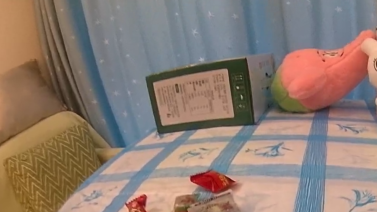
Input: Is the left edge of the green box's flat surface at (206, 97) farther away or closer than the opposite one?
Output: farther away
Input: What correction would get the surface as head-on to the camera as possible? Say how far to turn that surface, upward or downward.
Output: turn it up by 11°
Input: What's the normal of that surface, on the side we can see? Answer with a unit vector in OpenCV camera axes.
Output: [-0.42, 0.22, -0.88]
